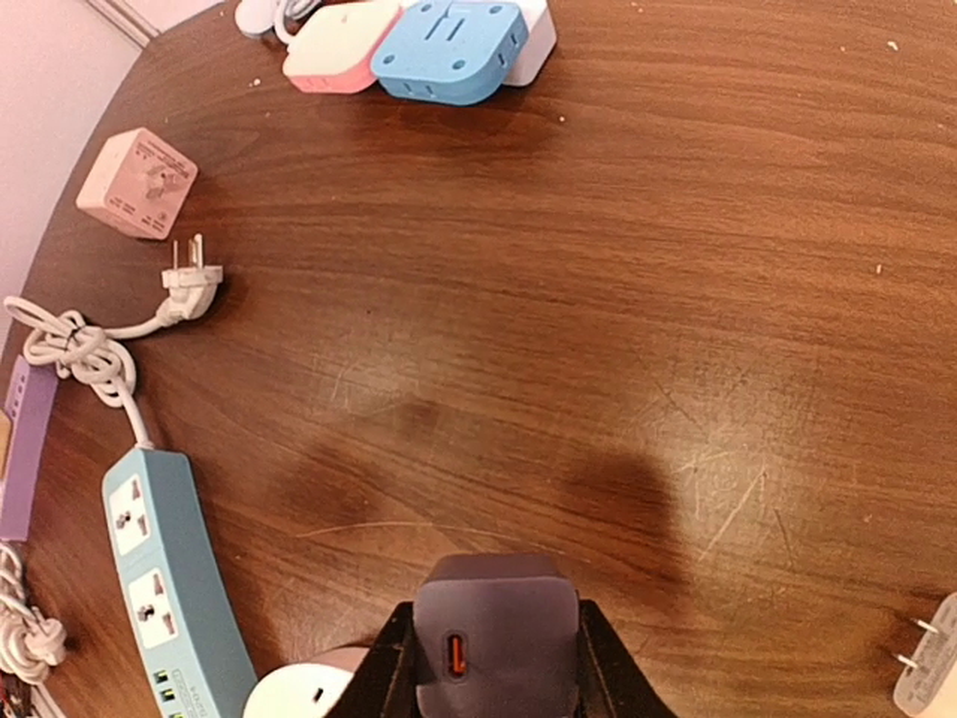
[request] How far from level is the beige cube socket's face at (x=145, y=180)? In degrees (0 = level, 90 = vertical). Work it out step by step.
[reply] Normal (right, down, forward): [0.89, 0.20, -0.41]
Up: [-0.35, -0.26, -0.90]
Result: 90 degrees
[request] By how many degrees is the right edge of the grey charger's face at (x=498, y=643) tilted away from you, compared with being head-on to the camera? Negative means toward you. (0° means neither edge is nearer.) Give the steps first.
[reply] Normal (right, down, forward): [-0.04, -0.23, -0.97]
Result: 0
